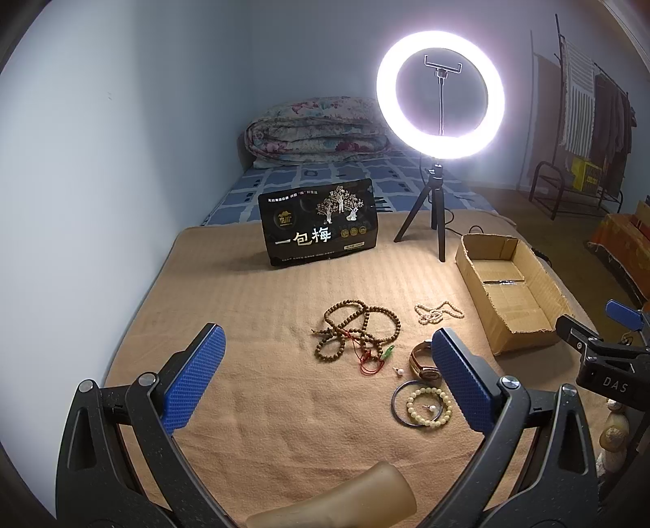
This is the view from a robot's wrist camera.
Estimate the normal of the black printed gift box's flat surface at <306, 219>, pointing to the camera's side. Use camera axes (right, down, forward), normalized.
x=0.23, y=0.20, z=-0.95
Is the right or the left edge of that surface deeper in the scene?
Right.
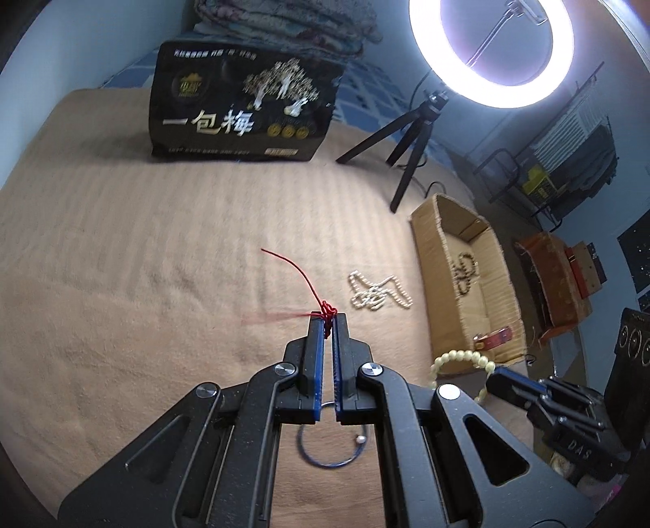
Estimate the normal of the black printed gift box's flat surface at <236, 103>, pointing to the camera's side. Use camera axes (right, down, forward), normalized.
x=0.45, y=0.63, z=-0.63
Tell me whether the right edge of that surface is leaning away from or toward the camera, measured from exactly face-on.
Away.
